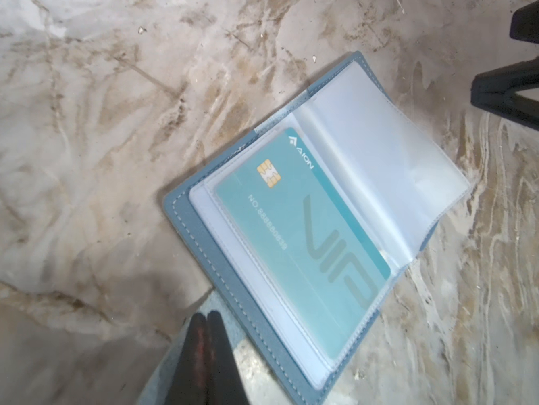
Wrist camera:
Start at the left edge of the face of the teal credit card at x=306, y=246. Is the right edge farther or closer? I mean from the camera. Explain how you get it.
Normal (right, down, forward): (0.50, -0.15, -0.85)
Result: farther

